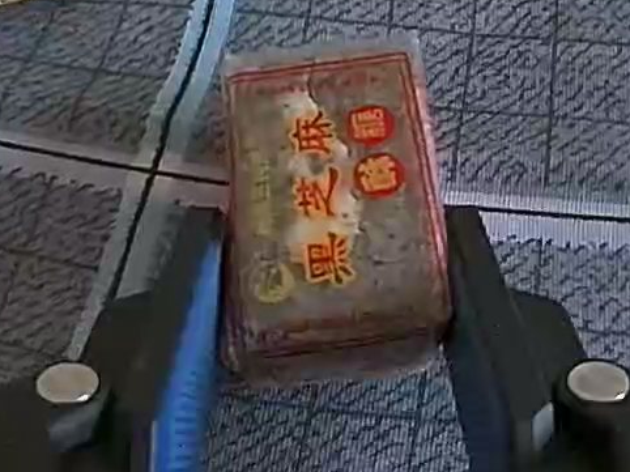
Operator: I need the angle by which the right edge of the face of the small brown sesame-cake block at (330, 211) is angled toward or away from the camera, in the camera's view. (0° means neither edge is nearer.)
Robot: Toward the camera by 3 degrees.
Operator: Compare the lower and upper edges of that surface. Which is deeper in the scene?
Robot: The upper edge.
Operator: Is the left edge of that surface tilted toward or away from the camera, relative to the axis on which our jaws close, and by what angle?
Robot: Away from the camera by 3 degrees.
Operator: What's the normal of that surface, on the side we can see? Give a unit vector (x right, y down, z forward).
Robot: x=-0.06, y=-0.38, z=-0.92
